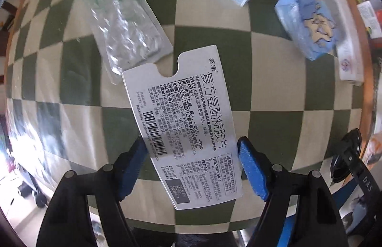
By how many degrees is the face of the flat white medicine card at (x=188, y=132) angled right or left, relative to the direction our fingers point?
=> Right by 1°.
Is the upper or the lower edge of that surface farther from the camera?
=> Lower.
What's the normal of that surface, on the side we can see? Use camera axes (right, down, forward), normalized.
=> [0.02, 0.33, -0.95]
